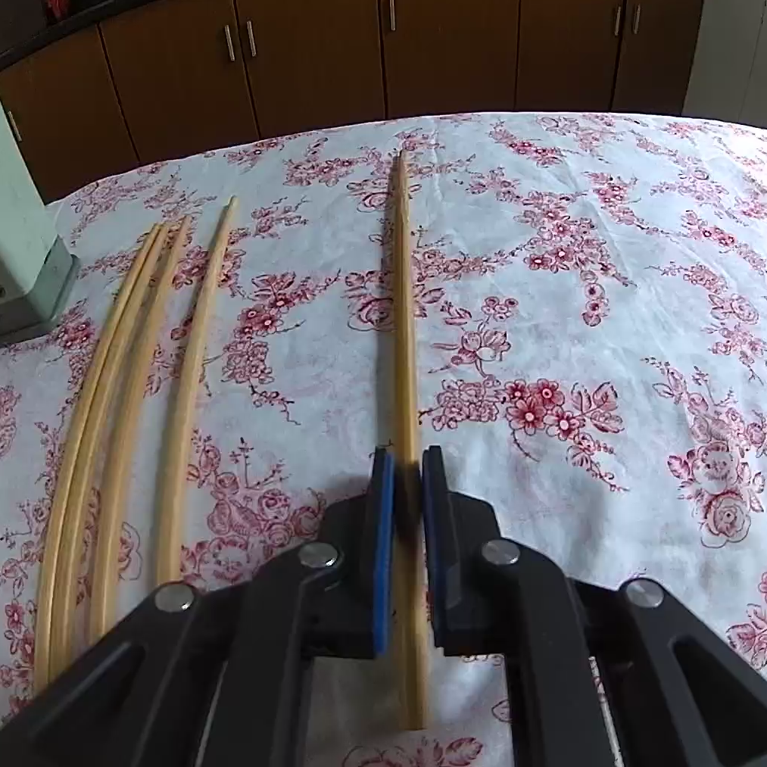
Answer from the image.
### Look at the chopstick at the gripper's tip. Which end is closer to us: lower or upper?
Lower

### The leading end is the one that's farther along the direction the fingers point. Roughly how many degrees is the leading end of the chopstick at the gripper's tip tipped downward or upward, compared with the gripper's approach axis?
Up by 35 degrees

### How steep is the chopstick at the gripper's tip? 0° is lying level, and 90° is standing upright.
0 degrees

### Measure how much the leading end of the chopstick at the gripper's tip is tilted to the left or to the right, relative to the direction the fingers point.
Left by 1 degree

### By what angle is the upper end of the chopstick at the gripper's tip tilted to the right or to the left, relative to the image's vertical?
Left by 1 degree

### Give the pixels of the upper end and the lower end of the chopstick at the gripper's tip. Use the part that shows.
(401, 150) and (414, 729)

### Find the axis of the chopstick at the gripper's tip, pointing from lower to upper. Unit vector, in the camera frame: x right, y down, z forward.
(0.01, -0.81, 0.59)

